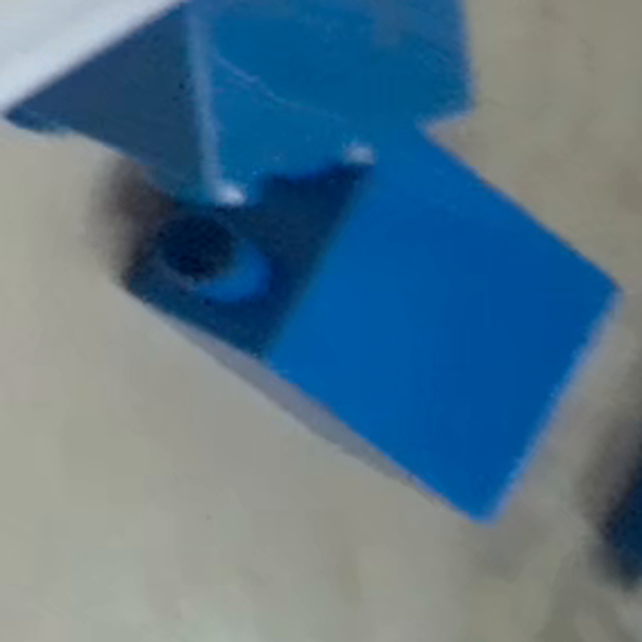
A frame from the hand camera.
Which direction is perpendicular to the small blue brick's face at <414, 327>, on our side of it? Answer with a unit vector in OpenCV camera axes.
(0.75, 0.34, -0.57)
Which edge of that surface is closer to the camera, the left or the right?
left
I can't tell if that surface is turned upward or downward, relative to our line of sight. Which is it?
down
